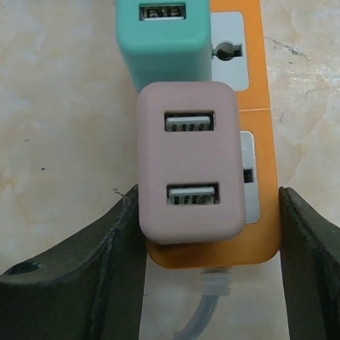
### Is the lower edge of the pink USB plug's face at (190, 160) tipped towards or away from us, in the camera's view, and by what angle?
towards by 9 degrees

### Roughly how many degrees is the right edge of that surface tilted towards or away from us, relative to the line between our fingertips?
away by 6 degrees

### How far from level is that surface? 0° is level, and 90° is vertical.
10 degrees

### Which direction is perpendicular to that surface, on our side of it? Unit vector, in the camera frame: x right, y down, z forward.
[-0.01, -0.13, -0.99]

